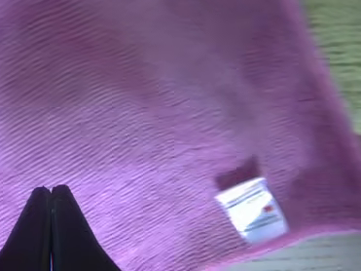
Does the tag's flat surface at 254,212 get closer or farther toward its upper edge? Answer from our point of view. Closer.
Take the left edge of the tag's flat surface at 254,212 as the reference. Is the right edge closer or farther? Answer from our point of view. Farther.
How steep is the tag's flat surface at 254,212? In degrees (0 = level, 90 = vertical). 1 degree.
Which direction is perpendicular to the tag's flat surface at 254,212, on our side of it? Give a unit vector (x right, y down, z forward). (0.55, 0.32, -0.77)
